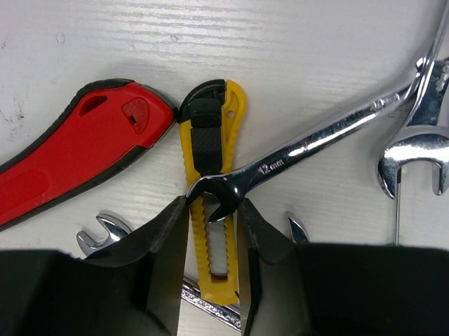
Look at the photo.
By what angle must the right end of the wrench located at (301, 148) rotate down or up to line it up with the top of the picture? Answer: turn it 30° down
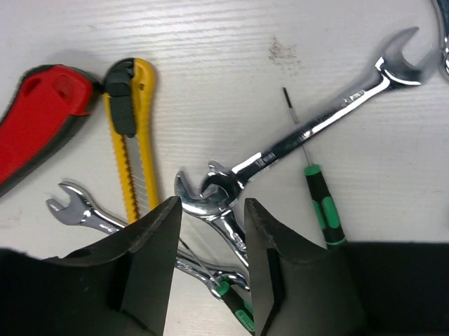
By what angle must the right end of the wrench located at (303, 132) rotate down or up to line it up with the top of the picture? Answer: turn it 34° down
